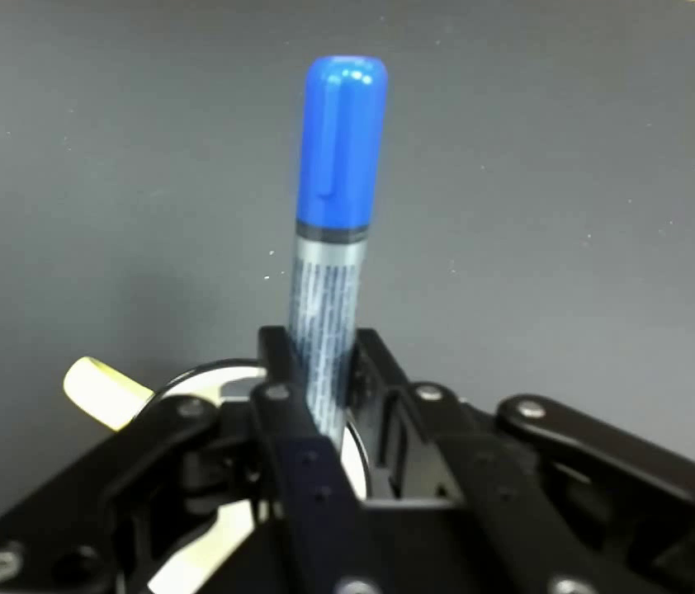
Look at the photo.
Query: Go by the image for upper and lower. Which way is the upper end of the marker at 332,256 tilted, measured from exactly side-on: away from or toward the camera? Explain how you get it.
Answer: Ends: upper 349,56; lower 316,445
Axis, lower to upper (right, down, forward): x=0.09, y=-0.92, z=-0.39
Result: Toward
